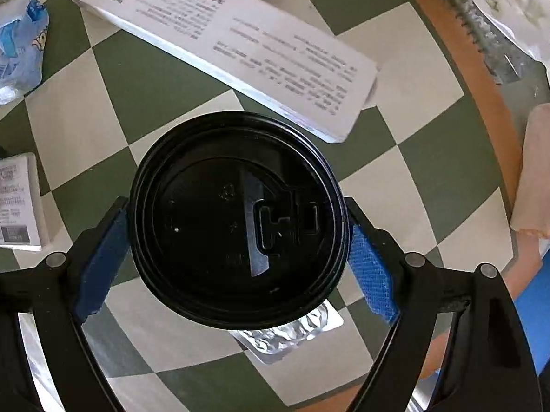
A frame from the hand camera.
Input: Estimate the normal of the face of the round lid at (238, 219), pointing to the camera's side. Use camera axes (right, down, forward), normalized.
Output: x=0.10, y=0.01, z=-1.00
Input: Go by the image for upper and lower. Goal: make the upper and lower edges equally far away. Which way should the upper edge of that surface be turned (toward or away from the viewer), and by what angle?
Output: Turn it 3 deg away from the viewer.
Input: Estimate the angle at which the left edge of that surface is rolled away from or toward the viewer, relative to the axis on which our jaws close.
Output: 3 deg away.
